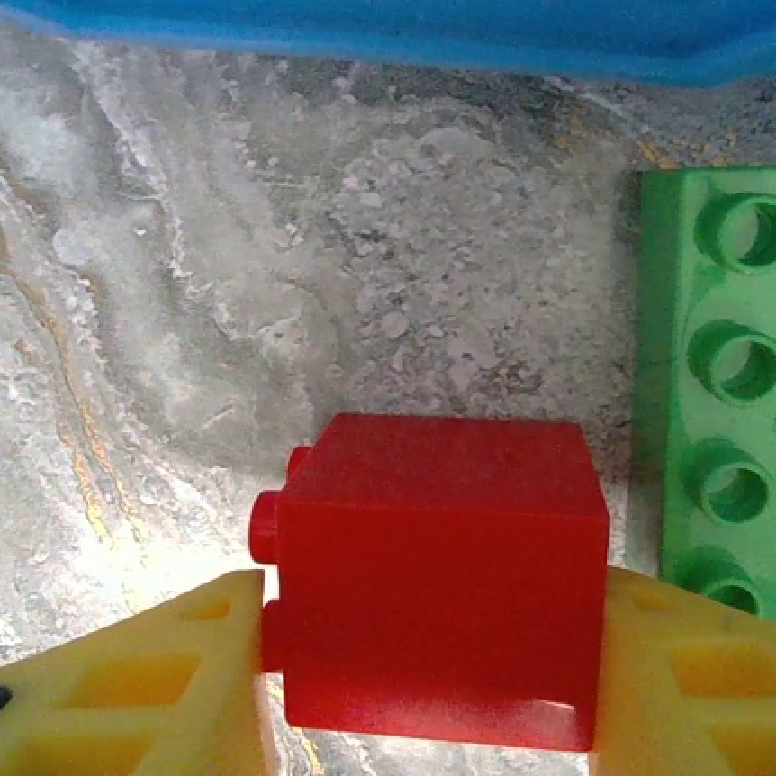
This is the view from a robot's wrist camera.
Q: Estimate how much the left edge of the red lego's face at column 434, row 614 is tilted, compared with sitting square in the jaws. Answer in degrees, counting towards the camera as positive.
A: -5
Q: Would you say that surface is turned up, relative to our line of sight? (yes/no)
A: no
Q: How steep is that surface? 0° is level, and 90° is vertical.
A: 4 degrees
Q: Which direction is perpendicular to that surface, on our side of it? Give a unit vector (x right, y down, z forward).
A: (-0.14, 0.22, -0.97)
